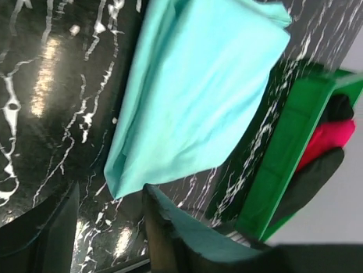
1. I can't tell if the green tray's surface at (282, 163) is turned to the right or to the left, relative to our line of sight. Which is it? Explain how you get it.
Normal (right, down, forward): x=-0.76, y=0.10, z=-0.64
Result: To the left
